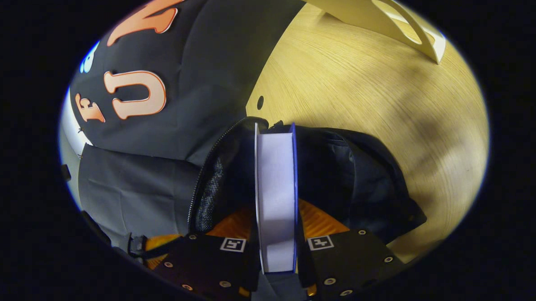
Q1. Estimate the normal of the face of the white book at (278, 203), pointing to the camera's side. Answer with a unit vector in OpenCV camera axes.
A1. x=-0.03, y=-0.22, z=-0.97

